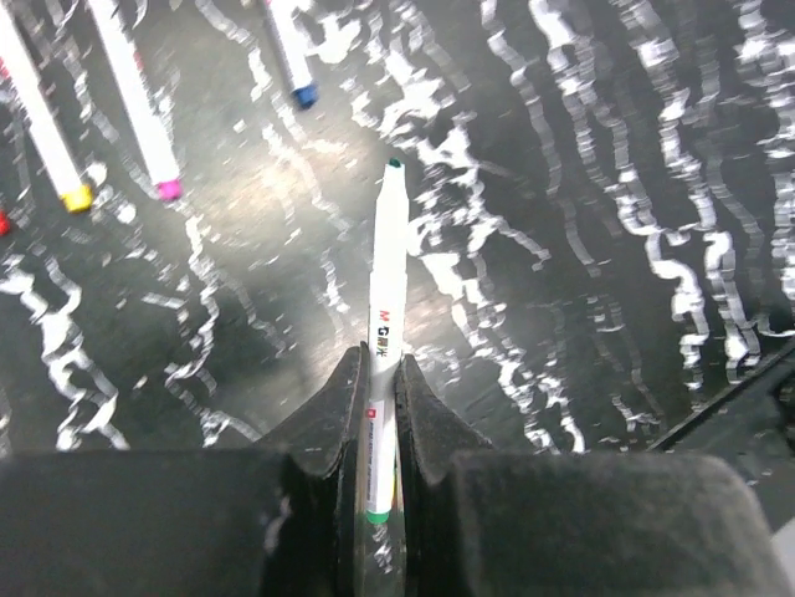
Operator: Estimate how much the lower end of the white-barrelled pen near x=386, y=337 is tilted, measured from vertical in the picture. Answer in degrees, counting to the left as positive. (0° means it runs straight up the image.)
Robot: 3
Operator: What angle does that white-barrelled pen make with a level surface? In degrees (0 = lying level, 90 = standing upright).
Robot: 24 degrees
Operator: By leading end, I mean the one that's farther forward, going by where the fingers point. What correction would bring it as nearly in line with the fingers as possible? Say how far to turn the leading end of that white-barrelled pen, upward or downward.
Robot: turn it down by 68 degrees
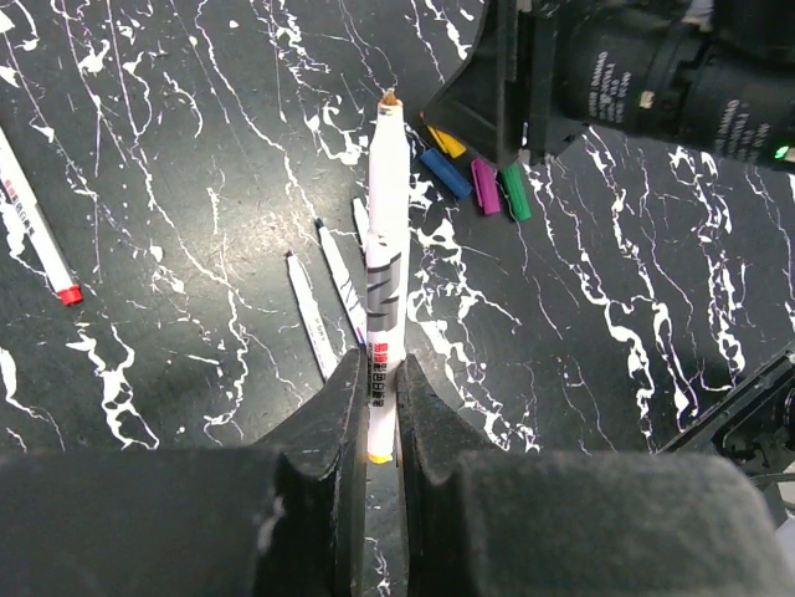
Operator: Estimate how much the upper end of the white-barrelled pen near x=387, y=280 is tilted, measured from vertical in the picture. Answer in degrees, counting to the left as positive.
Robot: -2
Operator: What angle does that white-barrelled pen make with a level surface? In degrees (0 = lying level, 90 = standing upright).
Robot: 37 degrees
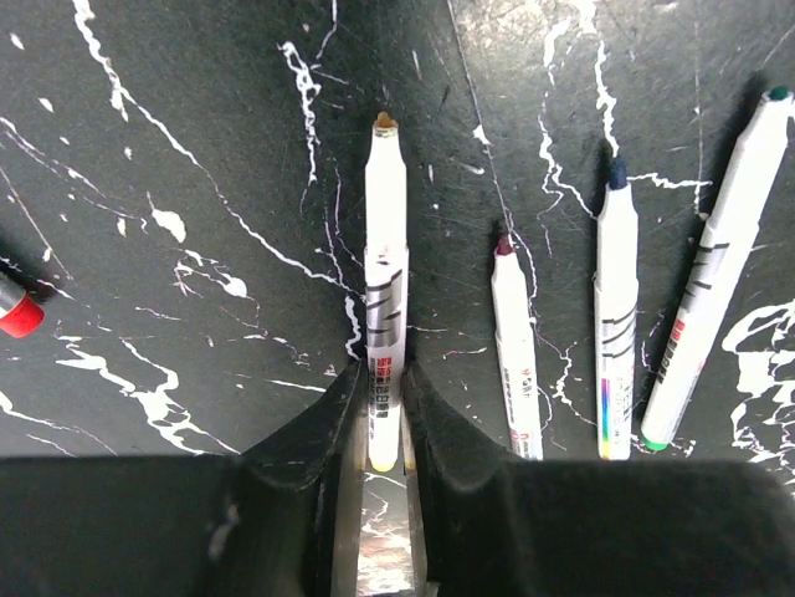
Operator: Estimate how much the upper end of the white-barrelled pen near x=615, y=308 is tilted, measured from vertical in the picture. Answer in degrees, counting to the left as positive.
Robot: -1
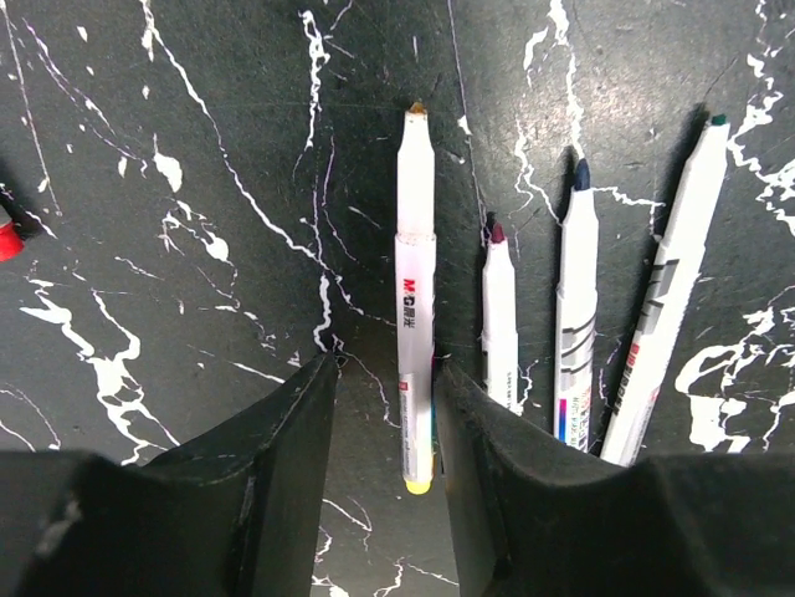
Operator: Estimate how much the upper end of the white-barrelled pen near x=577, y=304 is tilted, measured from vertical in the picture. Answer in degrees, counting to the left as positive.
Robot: -3
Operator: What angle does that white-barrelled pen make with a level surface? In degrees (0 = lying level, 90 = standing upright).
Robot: 3 degrees
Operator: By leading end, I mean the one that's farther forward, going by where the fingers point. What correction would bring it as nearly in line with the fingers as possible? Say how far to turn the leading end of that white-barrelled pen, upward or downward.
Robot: turn it down by 72 degrees
